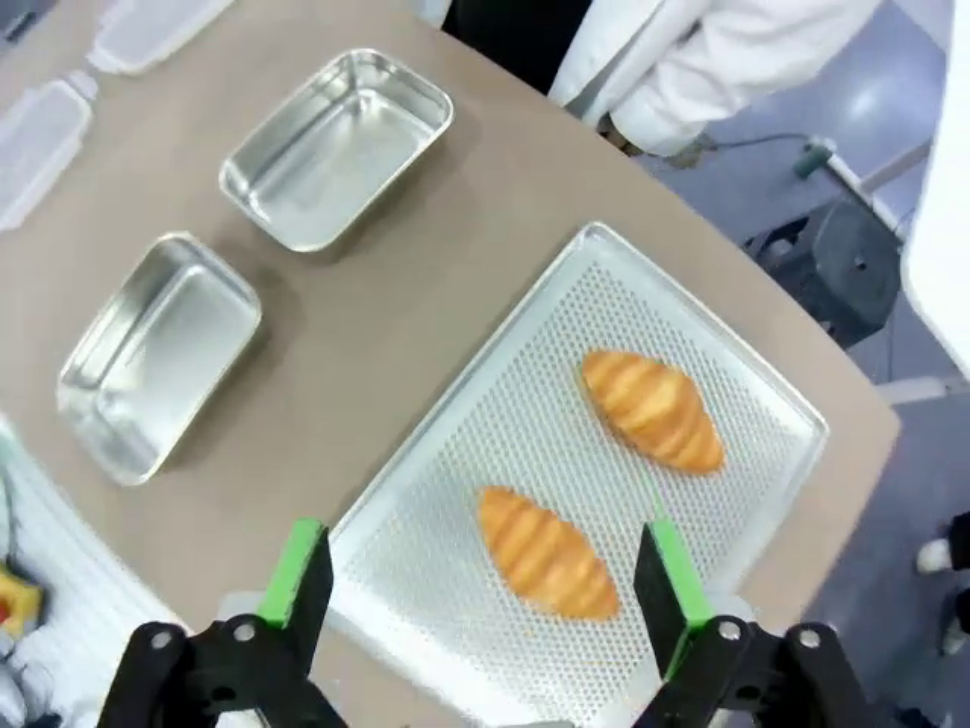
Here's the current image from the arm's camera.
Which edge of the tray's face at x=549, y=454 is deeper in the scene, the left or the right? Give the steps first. Normal (right, down, forward): (0.08, -0.16, -0.98)
Result: right
